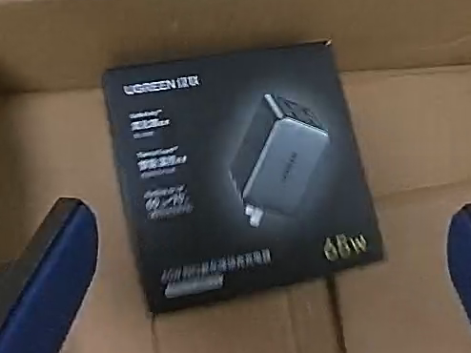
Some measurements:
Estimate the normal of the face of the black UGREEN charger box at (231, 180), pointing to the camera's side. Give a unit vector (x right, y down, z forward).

[0.23, -0.13, -0.97]

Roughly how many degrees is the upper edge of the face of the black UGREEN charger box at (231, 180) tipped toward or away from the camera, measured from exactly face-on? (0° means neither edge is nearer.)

7 degrees away

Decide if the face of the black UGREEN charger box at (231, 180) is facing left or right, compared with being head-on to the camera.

right

